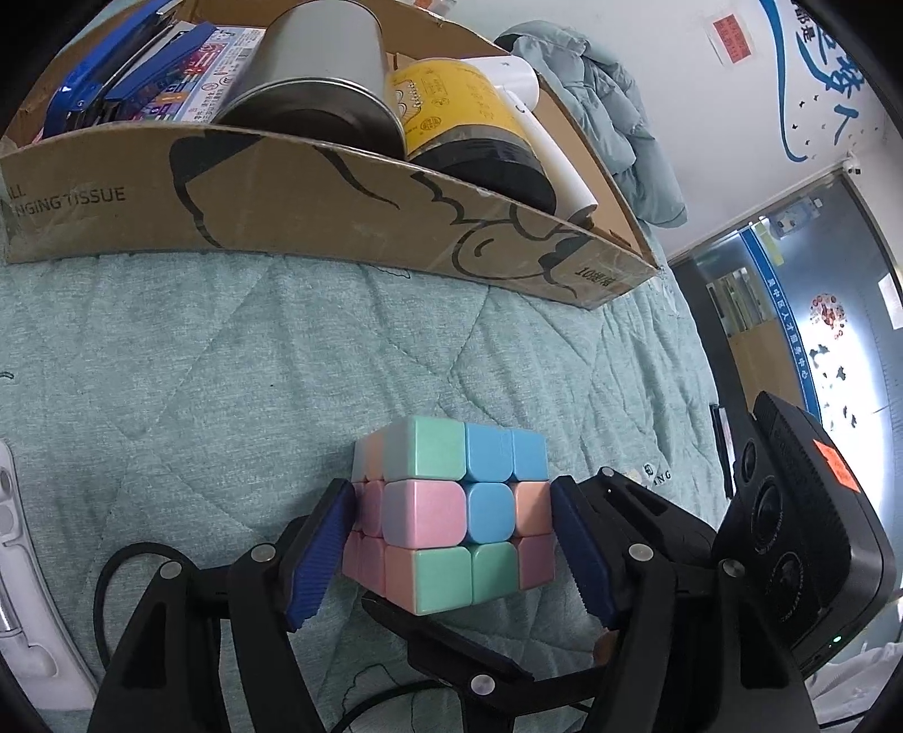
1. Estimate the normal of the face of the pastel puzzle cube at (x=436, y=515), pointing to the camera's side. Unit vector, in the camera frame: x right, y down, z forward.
x=0.55, y=-0.34, z=-0.77
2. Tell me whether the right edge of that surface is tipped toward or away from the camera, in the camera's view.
Away
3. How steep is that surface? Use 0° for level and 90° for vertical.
0 deg
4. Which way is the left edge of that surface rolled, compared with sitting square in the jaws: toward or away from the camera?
Toward
